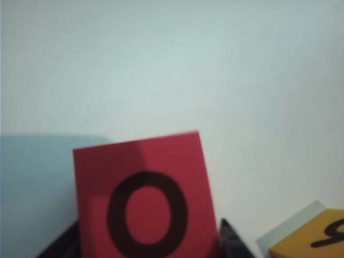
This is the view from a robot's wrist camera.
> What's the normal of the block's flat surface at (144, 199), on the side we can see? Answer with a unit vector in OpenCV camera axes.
x=0.07, y=-0.18, z=-0.98
